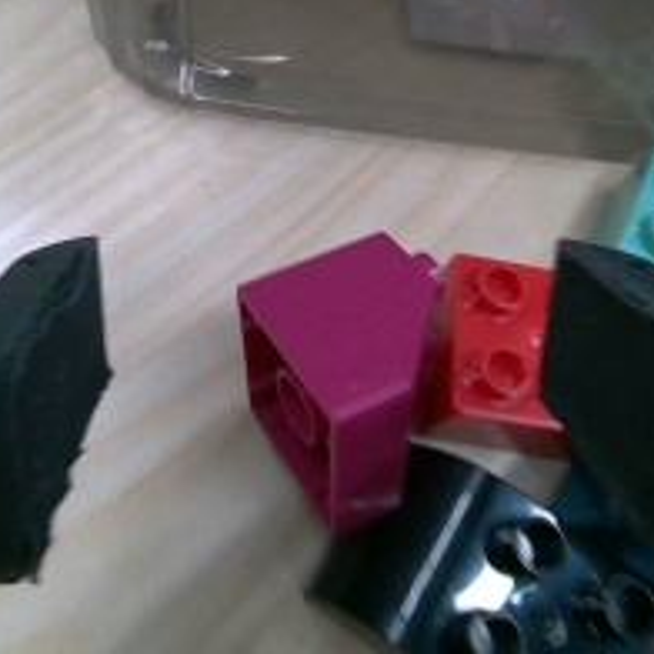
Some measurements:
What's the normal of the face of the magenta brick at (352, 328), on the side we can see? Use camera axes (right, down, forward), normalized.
[0.00, -0.63, -0.77]

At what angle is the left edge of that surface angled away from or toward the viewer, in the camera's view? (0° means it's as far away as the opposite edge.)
toward by 2 deg

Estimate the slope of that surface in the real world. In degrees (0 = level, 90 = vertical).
21 deg

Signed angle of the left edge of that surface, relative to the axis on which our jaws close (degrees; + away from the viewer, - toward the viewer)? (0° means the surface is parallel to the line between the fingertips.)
4

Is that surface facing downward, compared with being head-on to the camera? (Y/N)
N

